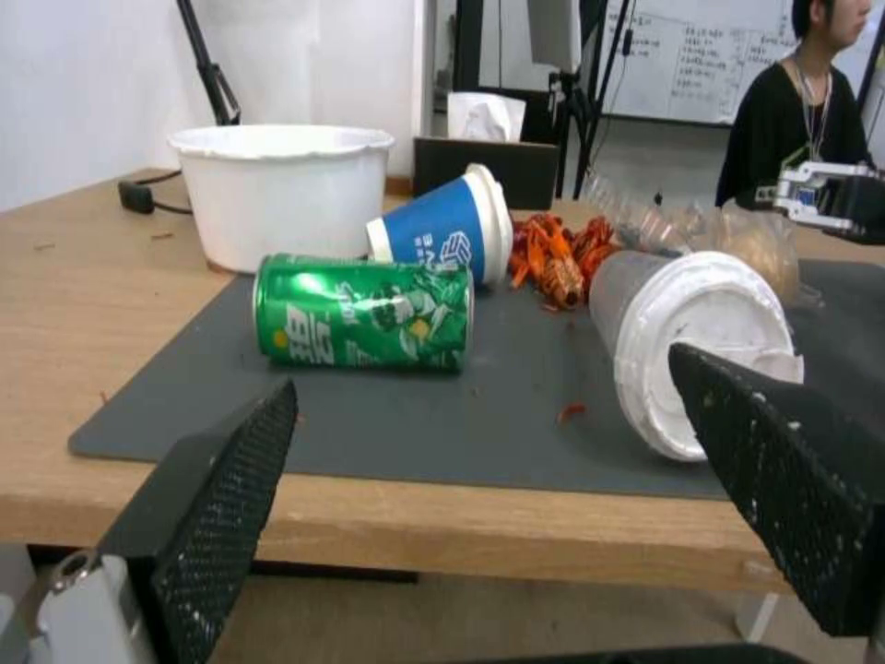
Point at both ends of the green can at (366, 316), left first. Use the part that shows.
(252, 307) and (472, 325)
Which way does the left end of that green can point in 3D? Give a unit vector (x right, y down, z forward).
[-1.00, -0.06, -0.03]
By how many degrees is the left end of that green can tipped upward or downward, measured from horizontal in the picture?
5° up
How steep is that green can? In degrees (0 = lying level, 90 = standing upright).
2°
